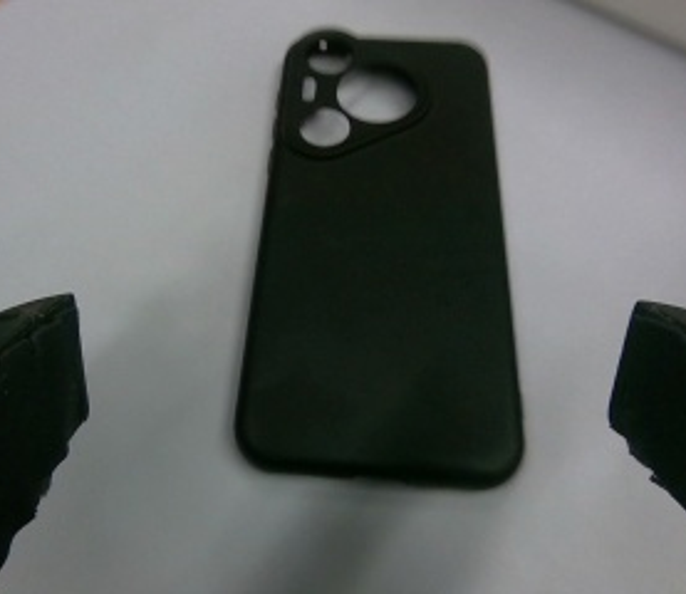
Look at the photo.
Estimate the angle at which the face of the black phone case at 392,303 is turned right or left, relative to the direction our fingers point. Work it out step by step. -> Normal (right, down, forward): x=0.05, y=-0.39, z=-0.92
Fingers: x=-0.08, y=-0.30, z=0.95
Result: left by 2°
